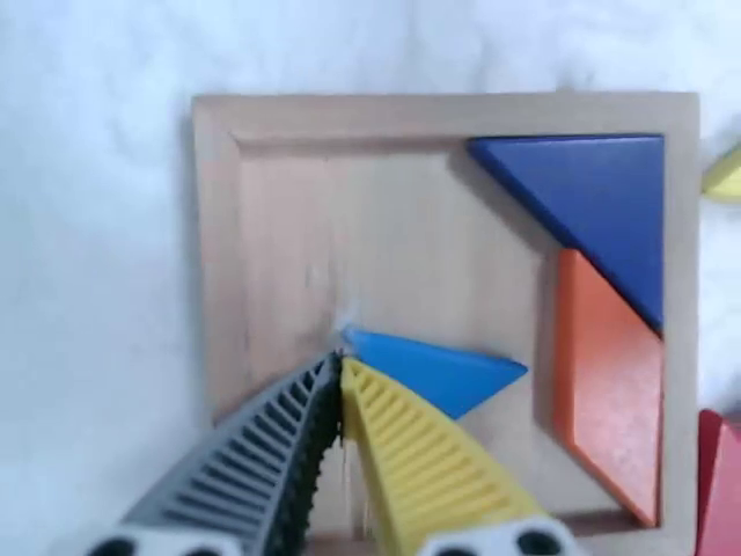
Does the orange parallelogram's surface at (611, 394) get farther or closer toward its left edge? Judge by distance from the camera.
closer
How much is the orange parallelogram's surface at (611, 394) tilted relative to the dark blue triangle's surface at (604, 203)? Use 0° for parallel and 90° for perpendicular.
2 degrees
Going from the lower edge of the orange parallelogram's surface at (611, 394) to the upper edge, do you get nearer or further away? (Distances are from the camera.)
nearer
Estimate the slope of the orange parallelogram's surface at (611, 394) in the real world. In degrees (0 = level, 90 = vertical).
1 degree
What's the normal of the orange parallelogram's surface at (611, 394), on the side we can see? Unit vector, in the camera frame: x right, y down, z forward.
[0.11, 0.16, -0.98]
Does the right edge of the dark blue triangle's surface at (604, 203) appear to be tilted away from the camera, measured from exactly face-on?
yes
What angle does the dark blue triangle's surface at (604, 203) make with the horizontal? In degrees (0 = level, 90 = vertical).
2 degrees
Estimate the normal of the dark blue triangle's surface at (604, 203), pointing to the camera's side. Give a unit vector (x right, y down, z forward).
[0.08, 0.13, -0.99]
